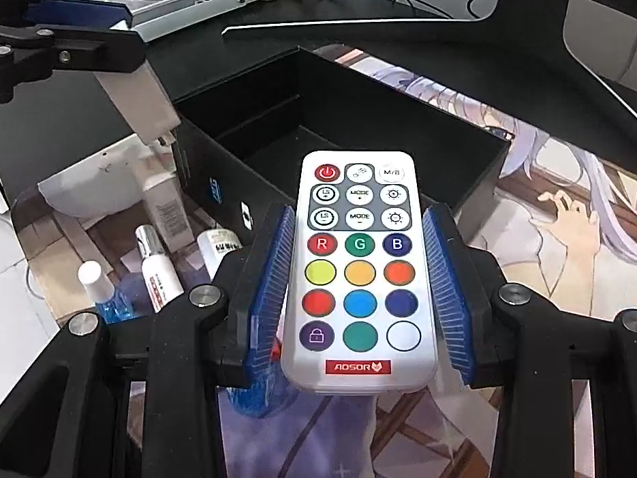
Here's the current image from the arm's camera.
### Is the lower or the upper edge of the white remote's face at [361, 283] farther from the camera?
The upper edge

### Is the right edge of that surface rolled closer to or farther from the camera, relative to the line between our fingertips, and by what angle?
0 degrees

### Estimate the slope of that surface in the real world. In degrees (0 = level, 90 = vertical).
7 degrees

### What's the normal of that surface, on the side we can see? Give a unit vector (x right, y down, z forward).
(-0.06, -0.55, -0.83)

